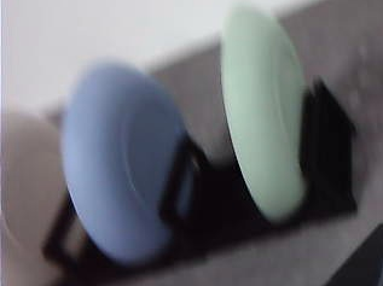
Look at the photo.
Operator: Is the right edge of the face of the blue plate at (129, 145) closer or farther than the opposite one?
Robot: farther
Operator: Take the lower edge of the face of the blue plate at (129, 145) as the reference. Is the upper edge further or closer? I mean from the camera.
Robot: further
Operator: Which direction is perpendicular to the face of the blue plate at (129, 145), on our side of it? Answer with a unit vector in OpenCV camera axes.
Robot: [0.87, -0.15, -0.47]
